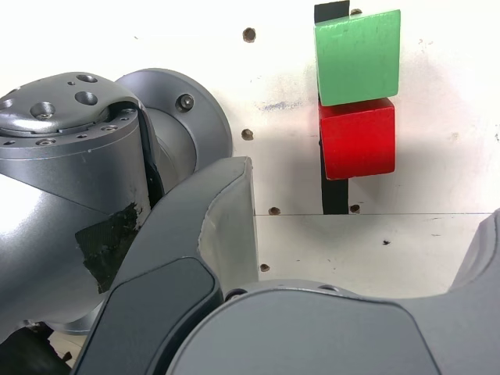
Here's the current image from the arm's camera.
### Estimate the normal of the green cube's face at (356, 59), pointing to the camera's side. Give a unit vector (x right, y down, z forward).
(-0.16, 0.49, -0.86)

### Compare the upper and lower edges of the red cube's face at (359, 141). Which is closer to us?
Upper.

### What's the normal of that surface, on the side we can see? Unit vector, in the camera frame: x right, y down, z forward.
(-0.14, 0.50, -0.86)

